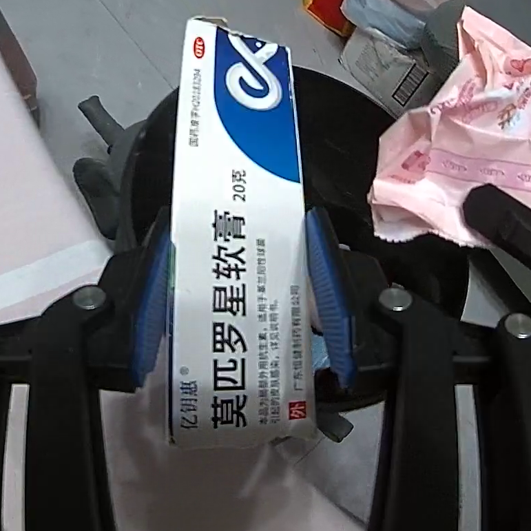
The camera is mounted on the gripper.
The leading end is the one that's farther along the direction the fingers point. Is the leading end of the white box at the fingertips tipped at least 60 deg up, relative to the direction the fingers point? no
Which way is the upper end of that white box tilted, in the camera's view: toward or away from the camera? away
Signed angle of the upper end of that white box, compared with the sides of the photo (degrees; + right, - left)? -1
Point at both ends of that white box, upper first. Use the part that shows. 235,18 and 245,447
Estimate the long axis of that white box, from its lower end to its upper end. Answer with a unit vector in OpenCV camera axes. x=-0.04, y=-0.98, z=0.18
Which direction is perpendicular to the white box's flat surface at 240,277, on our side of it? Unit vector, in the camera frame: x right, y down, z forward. x=0.40, y=-0.18, z=-0.90
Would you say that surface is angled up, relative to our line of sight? yes
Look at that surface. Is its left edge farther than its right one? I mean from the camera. no
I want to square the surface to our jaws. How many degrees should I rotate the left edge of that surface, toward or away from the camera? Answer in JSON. {"turn": "away", "degrees": 19}
